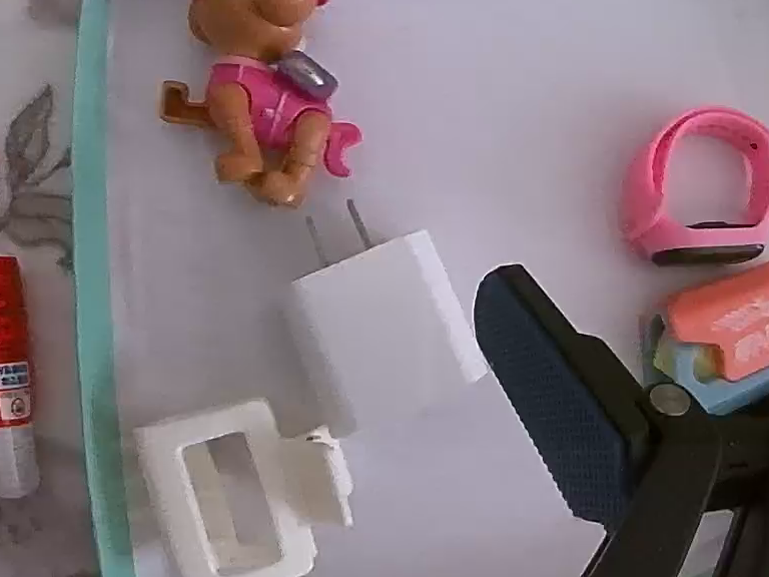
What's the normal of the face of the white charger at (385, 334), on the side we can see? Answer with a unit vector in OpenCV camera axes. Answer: (0.13, -0.07, -0.99)
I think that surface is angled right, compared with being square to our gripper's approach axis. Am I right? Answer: No.
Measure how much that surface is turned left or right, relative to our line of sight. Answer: 8° right.
